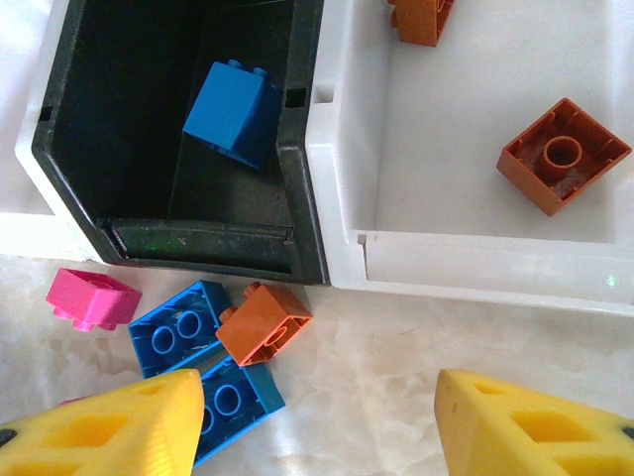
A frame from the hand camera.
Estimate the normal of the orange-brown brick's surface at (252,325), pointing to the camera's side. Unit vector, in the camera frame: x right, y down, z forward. x=-0.30, y=-0.20, z=-0.93
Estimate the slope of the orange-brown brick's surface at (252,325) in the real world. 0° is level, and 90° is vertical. 1°.
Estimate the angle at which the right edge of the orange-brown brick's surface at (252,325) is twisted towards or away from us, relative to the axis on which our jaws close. Towards by 18°.
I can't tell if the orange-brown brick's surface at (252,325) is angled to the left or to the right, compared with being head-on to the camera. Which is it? Left.
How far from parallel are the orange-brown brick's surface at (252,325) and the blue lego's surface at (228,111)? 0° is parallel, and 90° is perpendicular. 3°.
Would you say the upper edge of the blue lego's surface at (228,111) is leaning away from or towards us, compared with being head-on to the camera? Away.
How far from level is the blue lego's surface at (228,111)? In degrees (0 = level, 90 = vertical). 2°.
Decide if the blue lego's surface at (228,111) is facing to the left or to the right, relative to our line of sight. Left.
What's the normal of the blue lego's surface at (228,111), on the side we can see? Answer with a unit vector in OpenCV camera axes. x=-0.27, y=-0.16, z=-0.95
